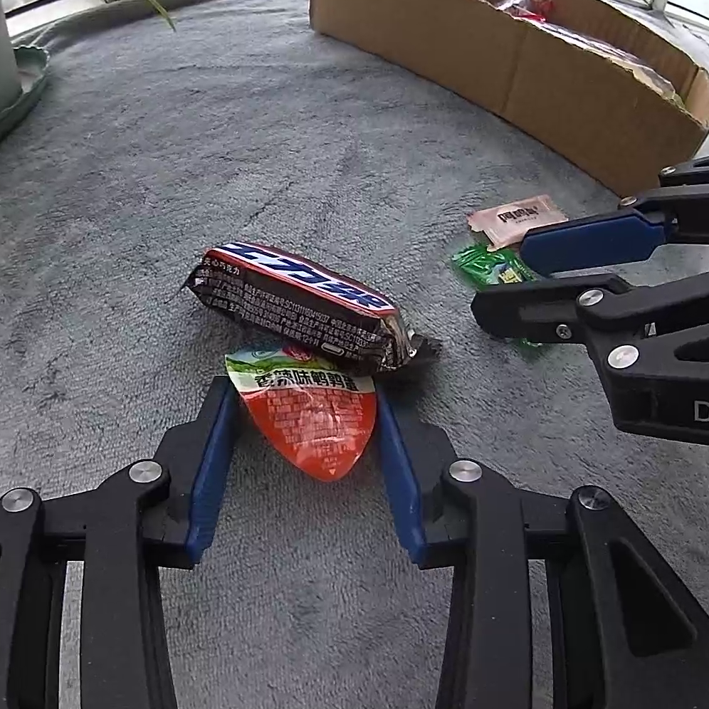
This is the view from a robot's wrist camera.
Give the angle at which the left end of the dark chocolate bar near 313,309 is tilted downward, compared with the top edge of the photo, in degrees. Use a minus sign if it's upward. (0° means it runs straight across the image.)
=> -24
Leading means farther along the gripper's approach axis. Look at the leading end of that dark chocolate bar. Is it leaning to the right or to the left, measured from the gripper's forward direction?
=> Left
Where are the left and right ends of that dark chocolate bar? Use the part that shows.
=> 195,256 and 432,361
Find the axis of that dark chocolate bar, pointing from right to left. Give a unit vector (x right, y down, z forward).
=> [-0.91, -0.41, 0.04]
